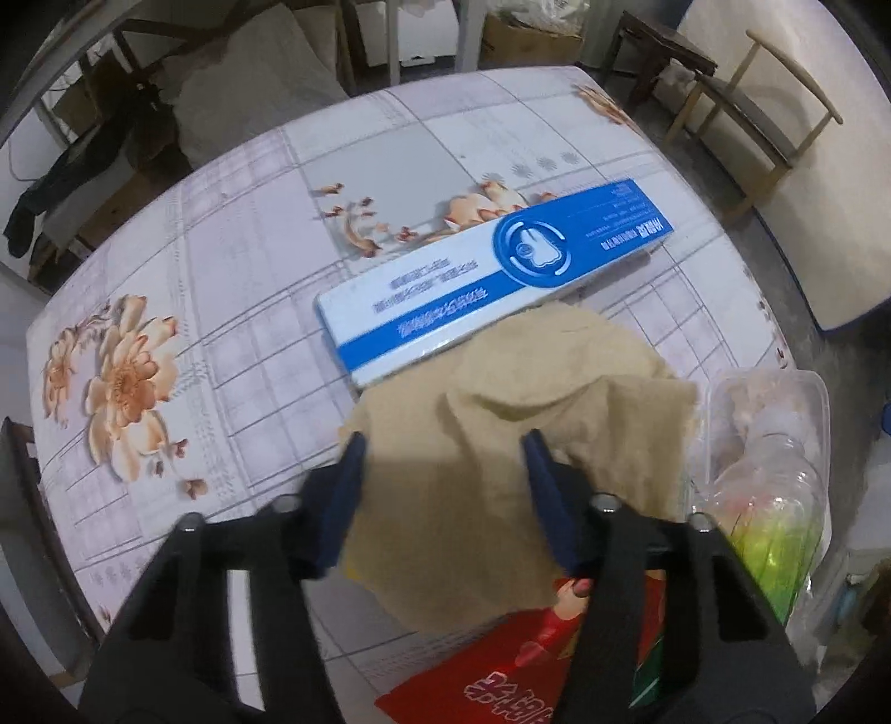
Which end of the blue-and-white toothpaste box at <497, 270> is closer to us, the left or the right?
the left end

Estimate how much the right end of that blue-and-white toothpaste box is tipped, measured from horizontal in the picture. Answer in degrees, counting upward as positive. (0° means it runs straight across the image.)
24

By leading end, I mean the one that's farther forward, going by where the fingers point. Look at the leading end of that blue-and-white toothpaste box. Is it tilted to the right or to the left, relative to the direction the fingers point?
to the right

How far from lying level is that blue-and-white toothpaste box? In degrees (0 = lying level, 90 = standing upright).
1 degree

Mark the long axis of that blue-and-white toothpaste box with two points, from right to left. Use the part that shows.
<663, 203> and <333, 348>

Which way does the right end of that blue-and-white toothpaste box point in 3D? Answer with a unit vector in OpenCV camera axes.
x=0.87, y=-0.45, z=0.18

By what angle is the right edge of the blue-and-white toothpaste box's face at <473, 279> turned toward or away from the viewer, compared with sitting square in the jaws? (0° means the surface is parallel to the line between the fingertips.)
away from the viewer by 3 degrees

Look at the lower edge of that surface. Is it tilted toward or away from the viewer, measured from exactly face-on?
toward the viewer

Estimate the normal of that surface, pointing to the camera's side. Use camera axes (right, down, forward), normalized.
x=0.06, y=-0.25, z=-0.97

